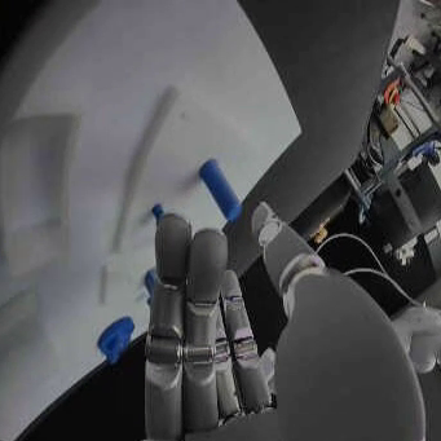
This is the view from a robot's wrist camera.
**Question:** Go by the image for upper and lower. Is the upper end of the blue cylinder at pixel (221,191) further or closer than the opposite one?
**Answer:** further

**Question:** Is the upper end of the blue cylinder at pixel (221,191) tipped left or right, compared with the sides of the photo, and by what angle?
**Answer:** left by 29°

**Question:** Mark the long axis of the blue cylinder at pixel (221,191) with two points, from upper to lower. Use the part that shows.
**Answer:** (205,163) and (236,218)

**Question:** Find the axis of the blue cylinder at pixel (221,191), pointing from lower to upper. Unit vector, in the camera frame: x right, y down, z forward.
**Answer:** x=-0.50, y=-0.76, z=0.41

